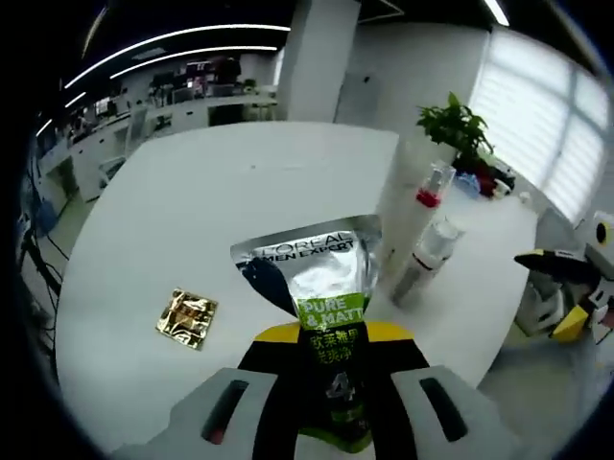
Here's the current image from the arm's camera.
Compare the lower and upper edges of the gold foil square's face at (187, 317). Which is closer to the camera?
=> the lower edge
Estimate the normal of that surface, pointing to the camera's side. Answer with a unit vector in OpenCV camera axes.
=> x=0.12, y=-0.75, z=-0.65
